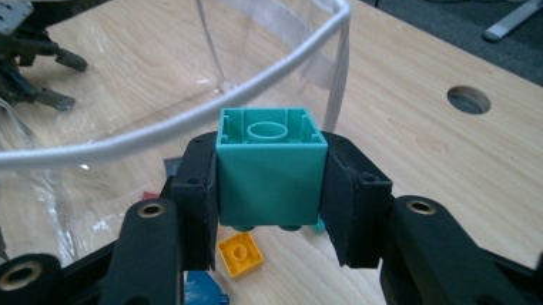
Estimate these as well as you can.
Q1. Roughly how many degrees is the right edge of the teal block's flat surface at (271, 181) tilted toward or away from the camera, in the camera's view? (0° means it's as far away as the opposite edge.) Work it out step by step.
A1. Normal (right, down, forward): x=0.10, y=0.39, z=-0.92
Result: Away from the camera by 6°.

